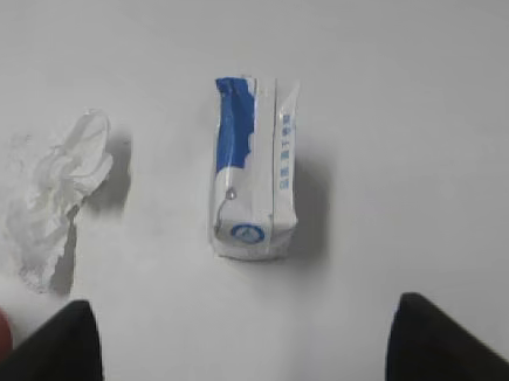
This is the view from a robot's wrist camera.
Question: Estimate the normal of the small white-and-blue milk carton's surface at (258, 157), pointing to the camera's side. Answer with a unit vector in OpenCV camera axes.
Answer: [0.18, -0.25, -0.95]

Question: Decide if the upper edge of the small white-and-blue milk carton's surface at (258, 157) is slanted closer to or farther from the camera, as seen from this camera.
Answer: farther from the camera

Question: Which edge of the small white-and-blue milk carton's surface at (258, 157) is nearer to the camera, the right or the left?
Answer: the left edge

